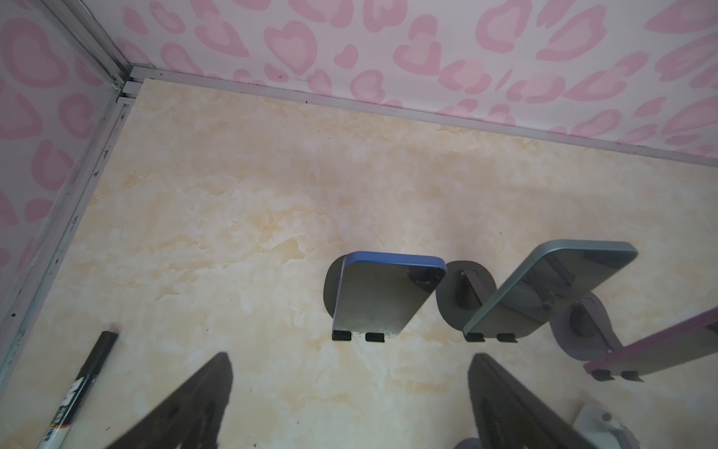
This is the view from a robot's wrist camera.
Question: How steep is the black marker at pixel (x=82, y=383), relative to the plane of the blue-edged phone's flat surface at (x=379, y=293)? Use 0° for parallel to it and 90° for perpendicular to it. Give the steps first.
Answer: Ends: upper (x=111, y=331); lower (x=46, y=448)
Axis, lower to upper (right, down, forward): [0.25, -0.89, 0.38]
Other normal: [0.01, 0.77, -0.64]
Result: 68 deg.

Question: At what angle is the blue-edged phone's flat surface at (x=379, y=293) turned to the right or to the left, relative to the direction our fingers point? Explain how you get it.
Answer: Normal (right, down, forward): [0.01, 0.77, -0.64]
Fingers: [-0.04, -0.45, 0.89]
Result: 2 deg to the left.

